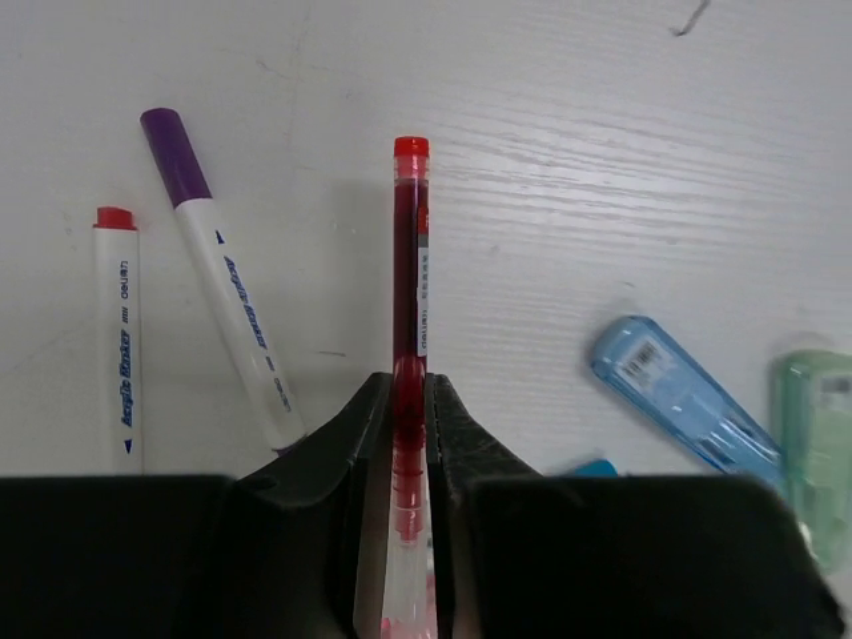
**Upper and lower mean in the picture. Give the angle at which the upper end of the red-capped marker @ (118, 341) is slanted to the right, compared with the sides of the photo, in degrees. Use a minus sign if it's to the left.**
-1

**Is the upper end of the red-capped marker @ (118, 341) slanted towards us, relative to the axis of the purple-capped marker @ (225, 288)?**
yes

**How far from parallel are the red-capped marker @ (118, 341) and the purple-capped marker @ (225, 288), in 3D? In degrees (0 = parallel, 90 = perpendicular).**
23°

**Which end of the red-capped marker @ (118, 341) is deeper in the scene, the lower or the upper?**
lower

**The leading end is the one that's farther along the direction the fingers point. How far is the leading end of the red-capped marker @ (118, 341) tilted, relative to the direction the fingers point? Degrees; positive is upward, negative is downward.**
46

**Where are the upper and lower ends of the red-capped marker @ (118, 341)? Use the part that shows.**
(117, 207) and (121, 475)

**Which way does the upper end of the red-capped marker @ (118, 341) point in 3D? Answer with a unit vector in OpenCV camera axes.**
(0.05, -0.99, -0.10)

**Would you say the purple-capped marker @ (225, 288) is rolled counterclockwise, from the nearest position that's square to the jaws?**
yes

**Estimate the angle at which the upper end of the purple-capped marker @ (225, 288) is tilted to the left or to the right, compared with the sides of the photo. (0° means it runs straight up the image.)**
left by 22°

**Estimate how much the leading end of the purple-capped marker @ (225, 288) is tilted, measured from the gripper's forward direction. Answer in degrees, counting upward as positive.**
47

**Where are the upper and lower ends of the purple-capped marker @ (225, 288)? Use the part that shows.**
(154, 108) and (289, 447)

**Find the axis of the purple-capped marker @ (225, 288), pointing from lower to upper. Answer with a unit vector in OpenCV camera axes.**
(-0.33, -0.94, -0.11)

